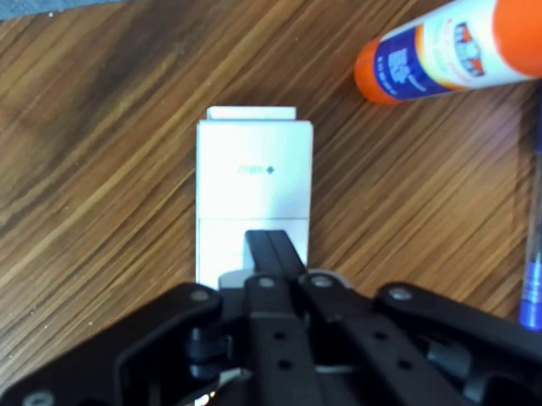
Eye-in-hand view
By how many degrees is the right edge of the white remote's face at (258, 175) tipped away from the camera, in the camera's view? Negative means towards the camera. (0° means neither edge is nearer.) 9
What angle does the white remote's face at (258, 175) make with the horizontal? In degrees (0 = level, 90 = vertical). 4 deg
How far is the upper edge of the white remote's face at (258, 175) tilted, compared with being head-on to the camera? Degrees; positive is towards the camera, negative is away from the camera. 4
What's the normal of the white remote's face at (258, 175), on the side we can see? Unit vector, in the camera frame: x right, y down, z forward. x=0.18, y=0.13, z=-0.97
